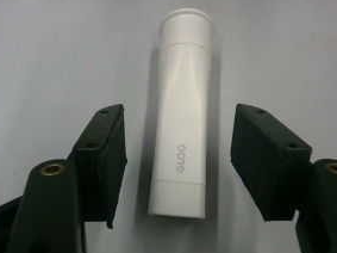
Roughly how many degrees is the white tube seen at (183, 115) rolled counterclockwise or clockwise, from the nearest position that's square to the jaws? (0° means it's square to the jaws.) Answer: Clockwise by 4°
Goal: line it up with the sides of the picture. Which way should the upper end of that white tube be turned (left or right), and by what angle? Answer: Turn it left by 2°
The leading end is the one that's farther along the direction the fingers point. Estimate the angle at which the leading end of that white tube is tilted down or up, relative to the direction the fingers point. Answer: Up by 52°
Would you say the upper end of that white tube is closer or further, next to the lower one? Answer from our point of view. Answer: Further
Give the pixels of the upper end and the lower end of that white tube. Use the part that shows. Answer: (186, 8) and (179, 216)
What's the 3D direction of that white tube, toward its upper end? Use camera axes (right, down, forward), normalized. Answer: x=0.05, y=-0.92, z=0.38
